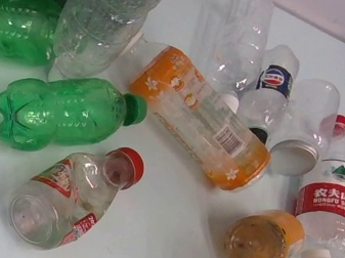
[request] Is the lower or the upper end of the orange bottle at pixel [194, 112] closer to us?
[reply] upper
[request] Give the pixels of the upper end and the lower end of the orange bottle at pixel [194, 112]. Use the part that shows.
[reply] [134, 44] and [254, 181]
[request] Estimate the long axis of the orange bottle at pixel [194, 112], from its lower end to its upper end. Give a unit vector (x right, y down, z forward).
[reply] (-0.65, -0.73, -0.21)
